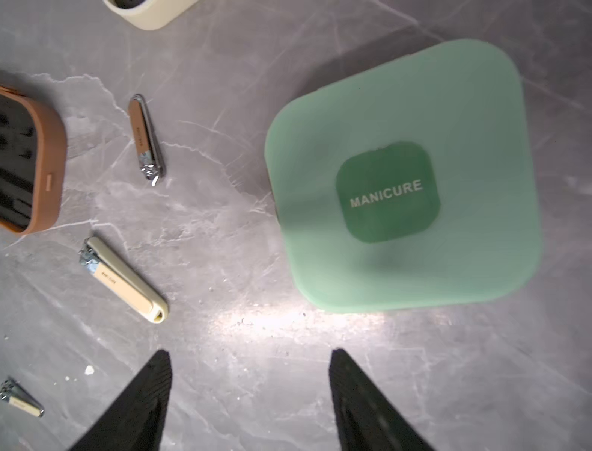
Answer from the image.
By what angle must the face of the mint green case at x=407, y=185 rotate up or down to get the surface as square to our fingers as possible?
Turn it 16° down
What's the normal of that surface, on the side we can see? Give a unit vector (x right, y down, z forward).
x=-0.10, y=0.17, z=-0.98
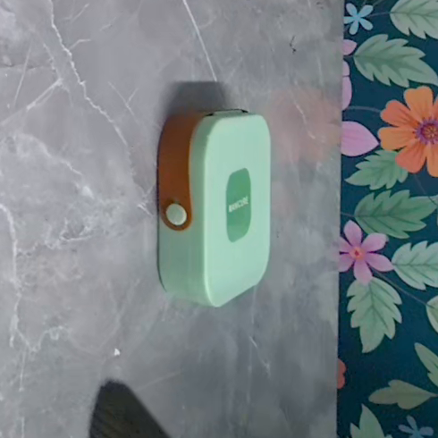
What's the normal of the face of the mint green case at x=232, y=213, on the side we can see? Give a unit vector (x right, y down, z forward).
x=0.92, y=0.12, z=-0.37
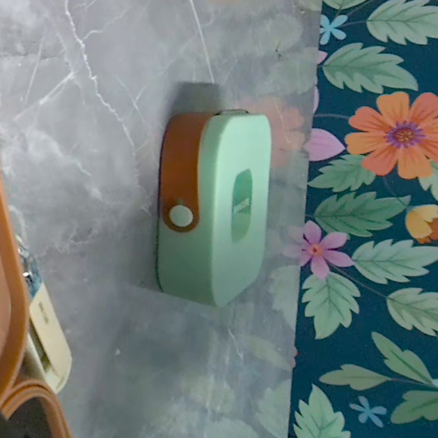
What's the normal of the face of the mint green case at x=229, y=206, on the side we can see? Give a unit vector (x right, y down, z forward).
x=0.95, y=0.12, z=-0.28
